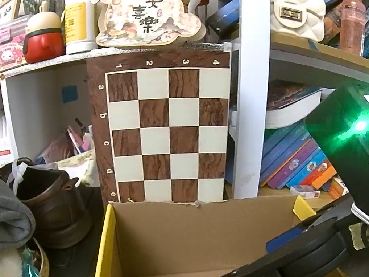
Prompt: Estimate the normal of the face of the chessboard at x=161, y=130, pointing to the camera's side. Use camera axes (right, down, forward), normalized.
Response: x=0.04, y=0.26, z=-0.96

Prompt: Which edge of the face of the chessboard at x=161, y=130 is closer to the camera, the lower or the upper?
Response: The upper edge.

